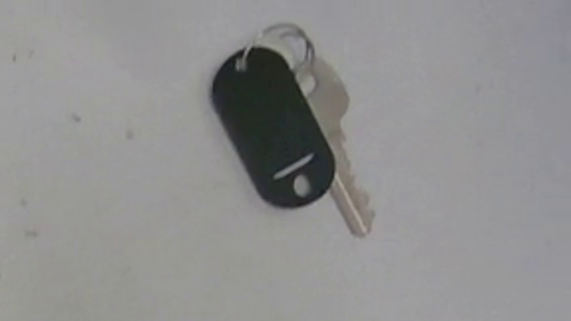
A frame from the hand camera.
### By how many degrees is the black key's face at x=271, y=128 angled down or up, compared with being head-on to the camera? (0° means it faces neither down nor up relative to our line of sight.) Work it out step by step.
Normal (right, down, forward): (0.49, -0.22, -0.84)
Result: Up by 17°.

